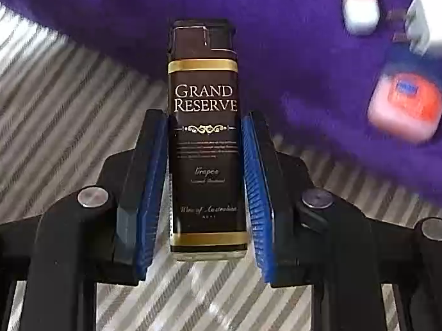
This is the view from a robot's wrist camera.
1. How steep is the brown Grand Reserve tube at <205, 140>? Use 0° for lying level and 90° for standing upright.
3°.
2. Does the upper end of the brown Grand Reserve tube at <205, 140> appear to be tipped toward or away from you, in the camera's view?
Away.
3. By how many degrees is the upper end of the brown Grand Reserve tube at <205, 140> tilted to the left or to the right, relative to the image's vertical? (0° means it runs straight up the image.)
1° left.
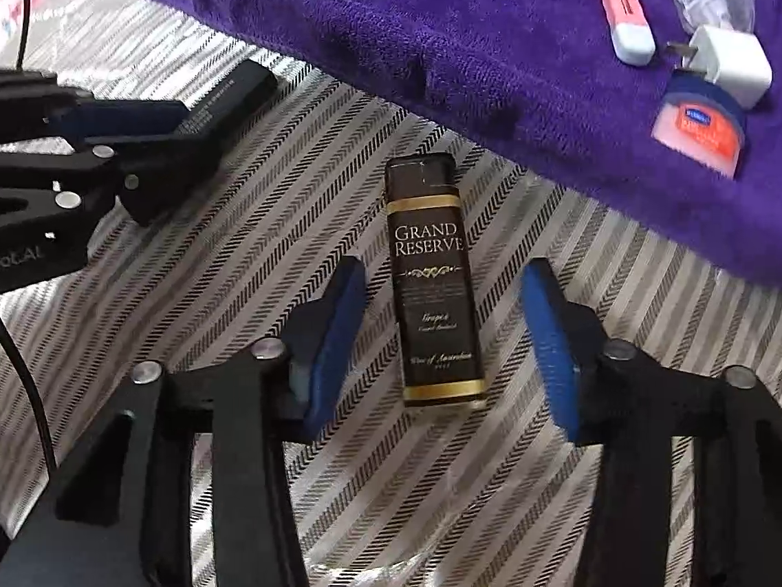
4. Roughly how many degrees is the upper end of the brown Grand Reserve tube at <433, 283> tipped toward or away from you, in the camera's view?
14° away.
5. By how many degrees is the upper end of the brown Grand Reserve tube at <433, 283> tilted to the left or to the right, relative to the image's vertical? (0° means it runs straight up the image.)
7° left.
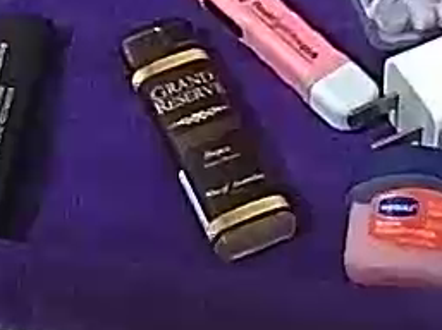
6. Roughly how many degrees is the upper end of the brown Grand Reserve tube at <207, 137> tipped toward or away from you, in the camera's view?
35° away.
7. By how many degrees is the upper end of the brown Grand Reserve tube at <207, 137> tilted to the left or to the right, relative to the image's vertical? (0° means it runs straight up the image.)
27° left.
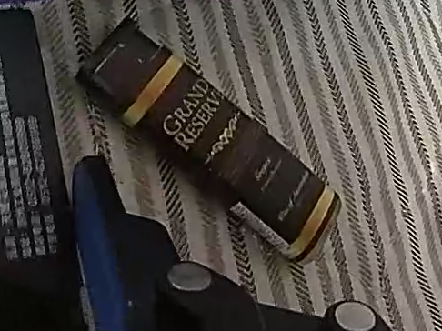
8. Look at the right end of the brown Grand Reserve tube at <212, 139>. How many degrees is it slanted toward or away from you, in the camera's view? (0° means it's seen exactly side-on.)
11° away.
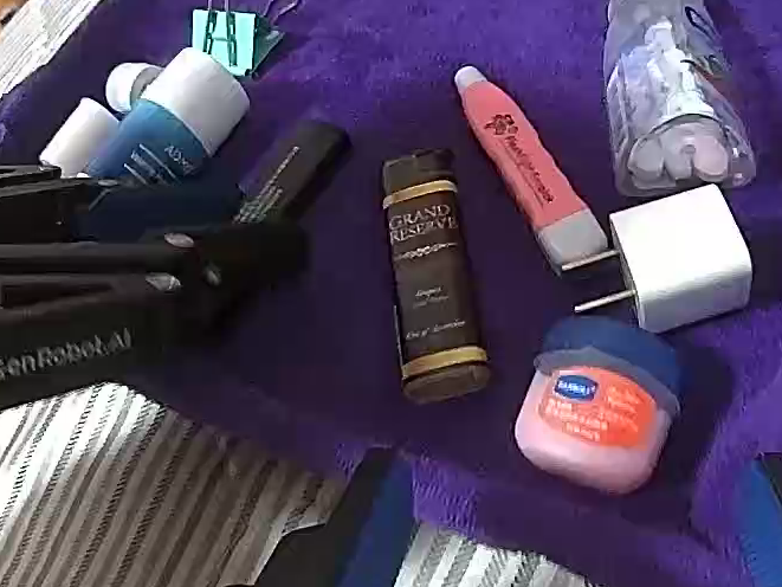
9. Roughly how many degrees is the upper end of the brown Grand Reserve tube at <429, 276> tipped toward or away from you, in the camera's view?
34° away.
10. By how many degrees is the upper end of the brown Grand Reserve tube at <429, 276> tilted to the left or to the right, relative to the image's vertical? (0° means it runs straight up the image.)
9° left.
